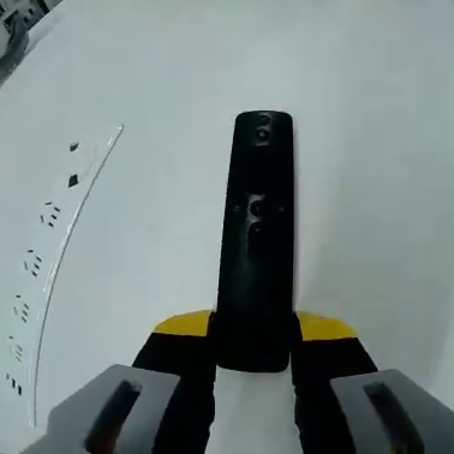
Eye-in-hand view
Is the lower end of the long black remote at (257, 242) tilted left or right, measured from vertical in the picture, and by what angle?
Left by 3°
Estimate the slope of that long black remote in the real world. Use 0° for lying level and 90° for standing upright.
0°
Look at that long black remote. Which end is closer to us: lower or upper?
The lower end
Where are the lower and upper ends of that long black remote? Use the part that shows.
(249, 371) and (264, 110)
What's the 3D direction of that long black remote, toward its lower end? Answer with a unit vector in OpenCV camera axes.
x=-0.09, y=0.97, z=-0.23
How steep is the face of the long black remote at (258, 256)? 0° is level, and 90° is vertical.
5°
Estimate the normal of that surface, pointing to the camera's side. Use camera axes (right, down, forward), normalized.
x=-0.22, y=-0.24, z=-0.94
